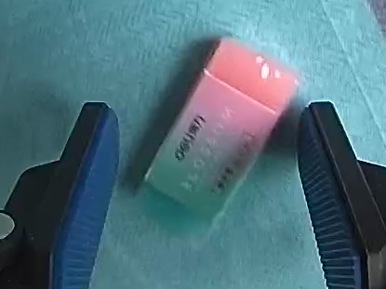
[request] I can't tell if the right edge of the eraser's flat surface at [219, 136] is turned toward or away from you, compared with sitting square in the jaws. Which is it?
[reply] toward me
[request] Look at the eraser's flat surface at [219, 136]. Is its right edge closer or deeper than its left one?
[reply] closer
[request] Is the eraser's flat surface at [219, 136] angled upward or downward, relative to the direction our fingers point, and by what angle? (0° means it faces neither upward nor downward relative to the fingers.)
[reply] 20 degrees upward
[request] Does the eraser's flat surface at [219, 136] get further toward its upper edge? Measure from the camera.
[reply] nope
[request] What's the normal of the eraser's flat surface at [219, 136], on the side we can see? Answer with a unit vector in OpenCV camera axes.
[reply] [-0.30, 0.20, -0.93]
